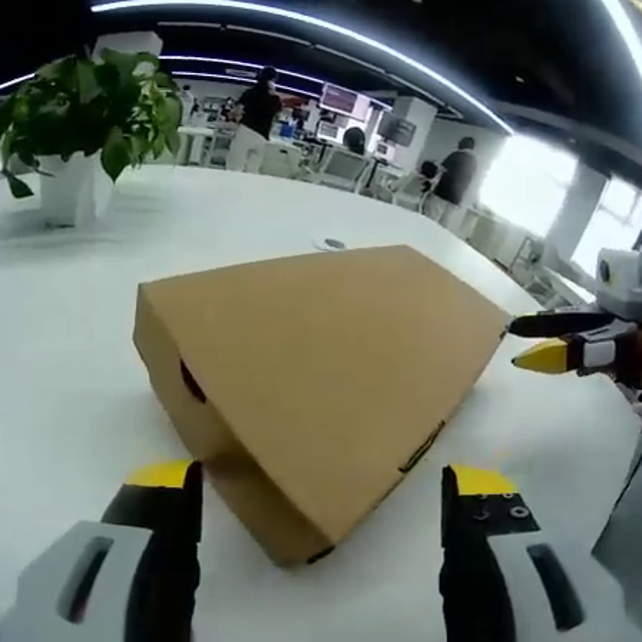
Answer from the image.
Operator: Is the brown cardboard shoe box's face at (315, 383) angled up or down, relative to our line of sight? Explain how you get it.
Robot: Normal (right, down, forward): (0.29, -0.76, -0.58)
Result: Up.
